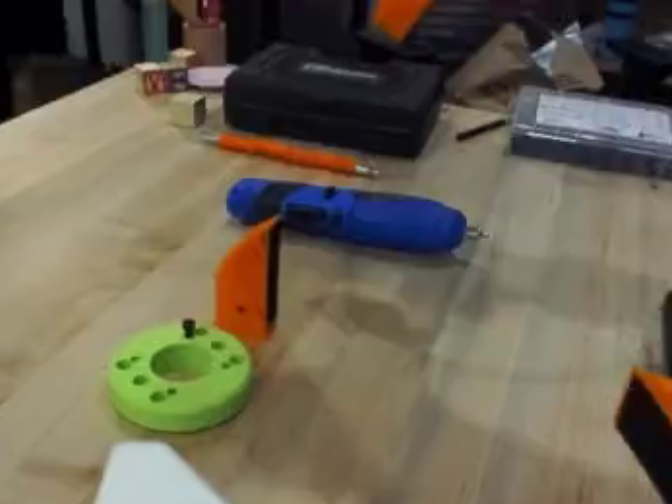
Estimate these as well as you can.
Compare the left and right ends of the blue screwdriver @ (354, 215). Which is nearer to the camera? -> right
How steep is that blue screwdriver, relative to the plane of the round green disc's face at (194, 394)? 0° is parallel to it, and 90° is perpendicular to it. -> 1°
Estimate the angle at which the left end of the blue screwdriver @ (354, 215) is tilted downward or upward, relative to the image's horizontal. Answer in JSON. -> {"direction": "up", "degrees": 10}
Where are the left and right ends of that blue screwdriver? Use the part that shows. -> (227, 193) and (482, 237)
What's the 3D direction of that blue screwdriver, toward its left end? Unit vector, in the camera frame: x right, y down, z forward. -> x=-0.96, y=-0.18, z=0.20
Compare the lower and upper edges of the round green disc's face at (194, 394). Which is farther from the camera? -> upper
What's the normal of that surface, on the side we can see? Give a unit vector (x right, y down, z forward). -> x=0.08, y=-0.86, z=-0.50
